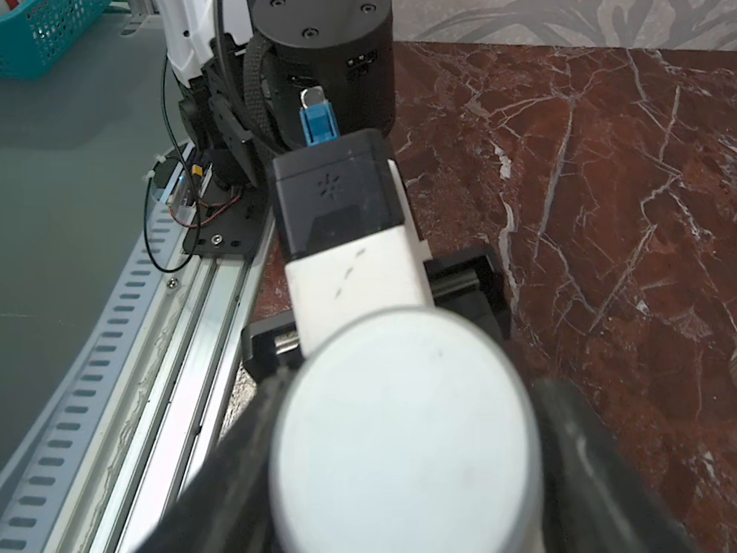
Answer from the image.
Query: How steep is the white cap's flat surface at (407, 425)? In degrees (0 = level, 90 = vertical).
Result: 6 degrees
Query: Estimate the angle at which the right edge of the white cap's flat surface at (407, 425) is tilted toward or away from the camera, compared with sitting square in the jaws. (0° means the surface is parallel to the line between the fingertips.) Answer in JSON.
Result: {"direction": "away", "degrees": 2}
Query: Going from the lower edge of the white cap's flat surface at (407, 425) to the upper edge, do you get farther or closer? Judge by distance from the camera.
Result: farther
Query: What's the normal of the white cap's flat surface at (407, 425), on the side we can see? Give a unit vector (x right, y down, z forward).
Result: (-0.04, -0.42, -0.91)
